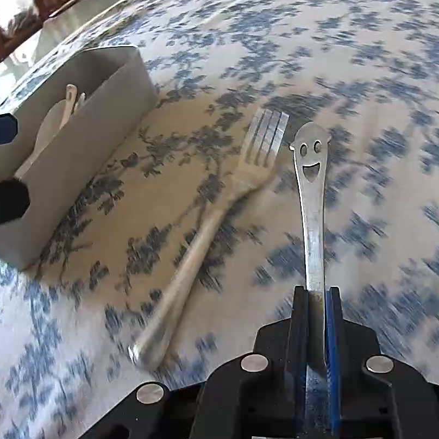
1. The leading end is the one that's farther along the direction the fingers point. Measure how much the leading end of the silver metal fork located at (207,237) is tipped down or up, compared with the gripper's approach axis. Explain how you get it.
Ends: upper (285,113); lower (139,367)
Axis, lower to upper (right, down, forward): x=0.47, y=-0.79, z=0.38
Fingers: x=0.27, y=-0.27, z=0.92
Result: 43 deg up
